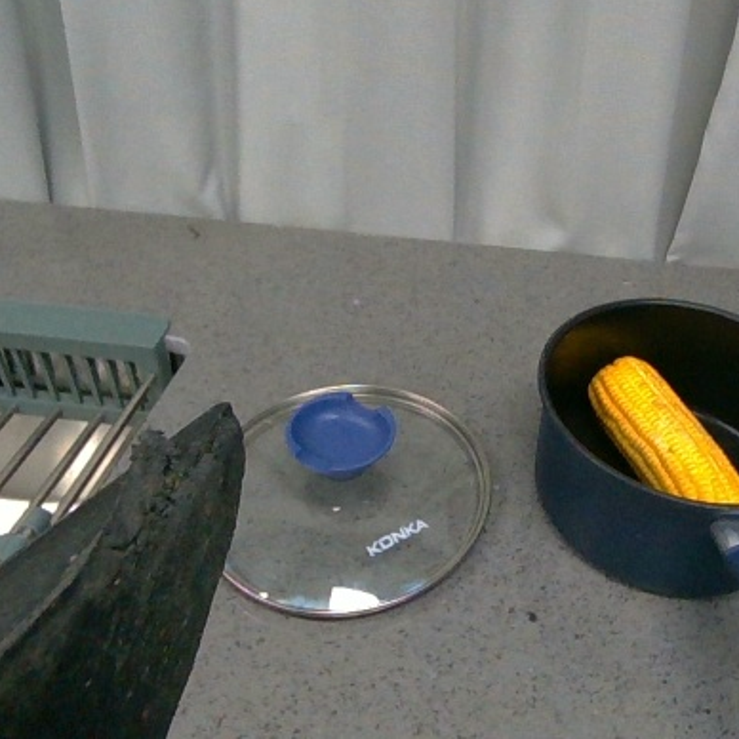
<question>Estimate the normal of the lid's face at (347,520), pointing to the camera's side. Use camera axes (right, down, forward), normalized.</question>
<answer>[-0.03, -0.78, -0.63]</answer>
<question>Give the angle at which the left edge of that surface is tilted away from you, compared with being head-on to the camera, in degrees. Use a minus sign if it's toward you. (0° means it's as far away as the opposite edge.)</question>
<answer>5</answer>
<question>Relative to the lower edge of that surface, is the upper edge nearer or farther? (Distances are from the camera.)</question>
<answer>Farther.</answer>
